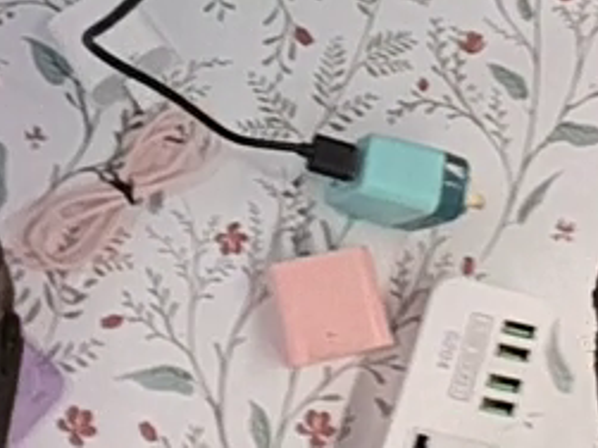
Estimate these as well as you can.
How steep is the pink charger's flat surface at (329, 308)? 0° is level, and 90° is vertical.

1°

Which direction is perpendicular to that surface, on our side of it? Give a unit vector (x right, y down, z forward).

x=-0.03, y=-0.21, z=-0.98

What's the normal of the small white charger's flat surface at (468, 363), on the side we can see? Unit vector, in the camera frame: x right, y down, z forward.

x=-0.01, y=-0.21, z=-0.98

